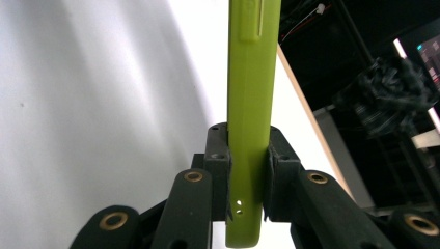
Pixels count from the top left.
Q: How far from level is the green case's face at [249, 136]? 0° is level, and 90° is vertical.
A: 61°
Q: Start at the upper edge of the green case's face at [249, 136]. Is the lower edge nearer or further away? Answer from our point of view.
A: Further away
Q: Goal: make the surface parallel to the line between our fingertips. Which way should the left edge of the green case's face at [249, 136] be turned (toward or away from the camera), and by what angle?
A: Turn it 2° toward the camera
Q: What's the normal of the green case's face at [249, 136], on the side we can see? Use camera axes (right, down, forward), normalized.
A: (-0.03, 0.26, -0.97)
